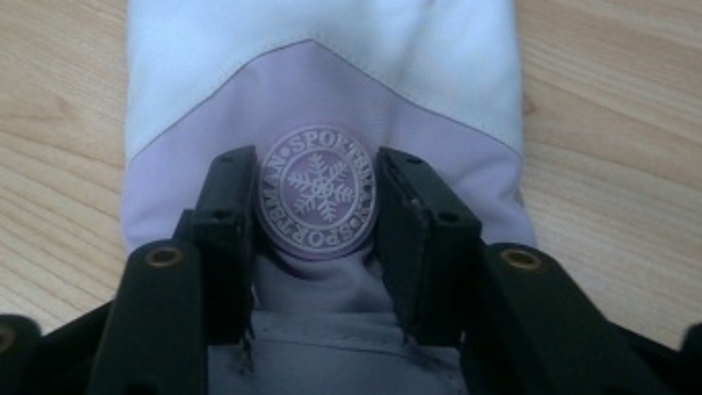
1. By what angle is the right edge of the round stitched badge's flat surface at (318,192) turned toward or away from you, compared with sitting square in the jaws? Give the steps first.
Normal (right, down, forward): (0.17, -0.17, -0.97)
Line between the fingertips: (0.98, 0.00, 0.18)
Result: 1 deg toward me
